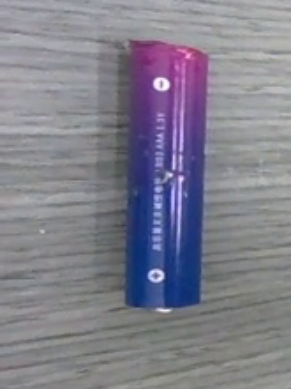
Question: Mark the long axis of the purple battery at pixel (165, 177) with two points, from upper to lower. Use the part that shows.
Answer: (171, 44) and (160, 308)

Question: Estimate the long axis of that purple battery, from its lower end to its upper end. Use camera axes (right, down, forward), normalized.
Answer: x=0.05, y=-1.00, z=-0.02

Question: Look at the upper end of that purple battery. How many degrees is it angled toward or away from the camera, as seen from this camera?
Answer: 0°.

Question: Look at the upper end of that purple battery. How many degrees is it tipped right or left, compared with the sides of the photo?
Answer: Right by 2°.

